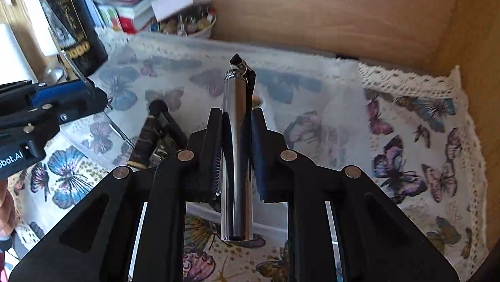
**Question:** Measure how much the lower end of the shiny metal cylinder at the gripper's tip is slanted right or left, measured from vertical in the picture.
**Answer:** 0 degrees

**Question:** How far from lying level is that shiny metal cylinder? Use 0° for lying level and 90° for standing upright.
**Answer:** 17 degrees

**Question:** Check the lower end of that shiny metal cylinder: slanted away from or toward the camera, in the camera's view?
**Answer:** toward the camera

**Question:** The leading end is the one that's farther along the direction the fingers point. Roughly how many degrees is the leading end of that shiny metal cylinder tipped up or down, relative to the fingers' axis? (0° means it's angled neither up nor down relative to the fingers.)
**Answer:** 42 degrees up

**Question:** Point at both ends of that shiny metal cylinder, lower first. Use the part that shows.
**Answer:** (237, 241) and (236, 70)

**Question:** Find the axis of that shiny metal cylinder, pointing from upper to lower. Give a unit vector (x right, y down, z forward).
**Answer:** [0.03, 0.97, -0.22]

